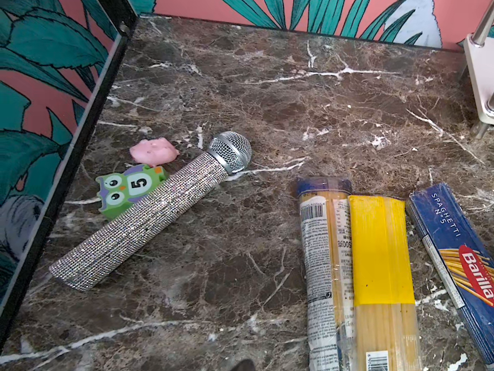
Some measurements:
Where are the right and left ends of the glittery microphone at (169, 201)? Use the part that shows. (248, 141) and (63, 282)
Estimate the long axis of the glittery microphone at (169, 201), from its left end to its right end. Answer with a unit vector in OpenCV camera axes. [0.74, -0.65, 0.17]
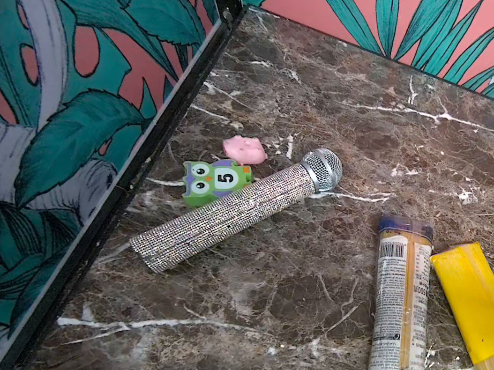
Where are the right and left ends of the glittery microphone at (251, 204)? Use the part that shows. (340, 162) and (140, 258)
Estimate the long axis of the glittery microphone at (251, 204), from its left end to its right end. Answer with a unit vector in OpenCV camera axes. [0.88, -0.46, 0.13]
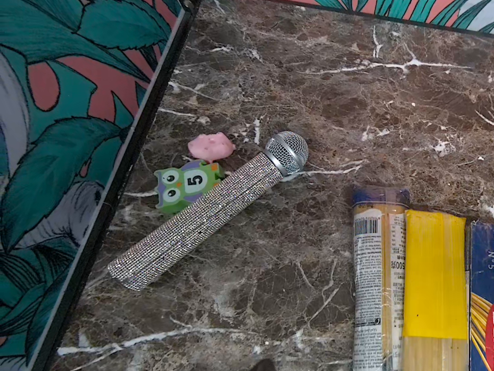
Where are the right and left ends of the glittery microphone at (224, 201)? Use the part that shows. (304, 140) and (118, 281)
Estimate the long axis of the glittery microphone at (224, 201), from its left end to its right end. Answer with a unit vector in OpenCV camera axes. [0.77, -0.64, 0.00]
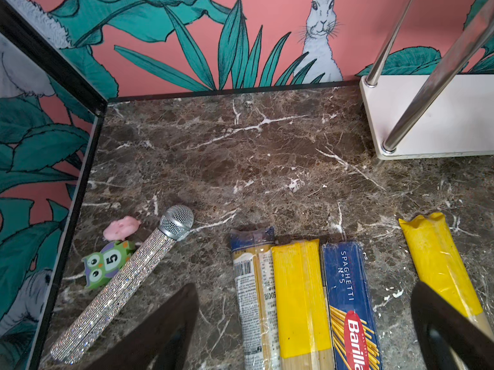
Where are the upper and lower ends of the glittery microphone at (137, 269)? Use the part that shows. (188, 207) and (60, 361)
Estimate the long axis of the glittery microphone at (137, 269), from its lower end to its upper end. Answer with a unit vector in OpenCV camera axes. [0.61, -0.78, 0.15]
